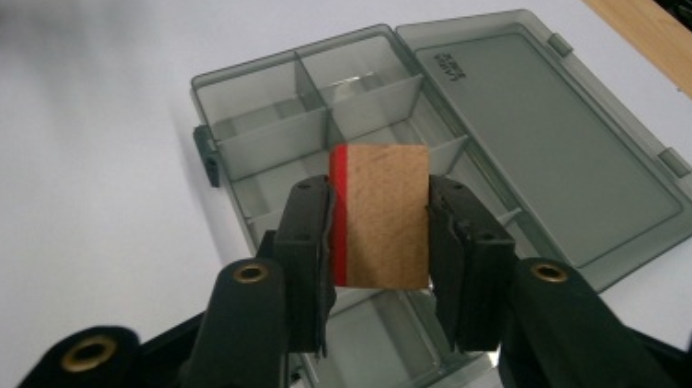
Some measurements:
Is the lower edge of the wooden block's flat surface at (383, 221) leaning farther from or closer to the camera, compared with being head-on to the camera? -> Farther from the camera
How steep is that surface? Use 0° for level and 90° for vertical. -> 31 degrees
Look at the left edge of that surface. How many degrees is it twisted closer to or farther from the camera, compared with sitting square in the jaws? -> 2 degrees closer to the camera
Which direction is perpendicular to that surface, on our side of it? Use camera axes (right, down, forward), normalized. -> x=0.05, y=0.08, z=-1.00
